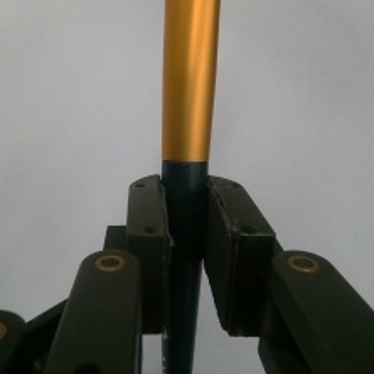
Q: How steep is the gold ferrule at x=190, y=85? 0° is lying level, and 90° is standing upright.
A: 38 degrees.
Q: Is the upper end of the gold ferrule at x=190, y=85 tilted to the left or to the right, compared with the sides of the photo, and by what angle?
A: 2 degrees right.
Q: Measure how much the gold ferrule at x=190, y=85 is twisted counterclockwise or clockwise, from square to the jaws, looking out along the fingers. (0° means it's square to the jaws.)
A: 0 degrees.
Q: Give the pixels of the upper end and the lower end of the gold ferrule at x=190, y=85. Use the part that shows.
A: x=193, y=0 and x=186, y=161
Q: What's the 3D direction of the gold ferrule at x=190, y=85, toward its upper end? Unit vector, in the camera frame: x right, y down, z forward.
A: (0.04, -0.94, -0.33)
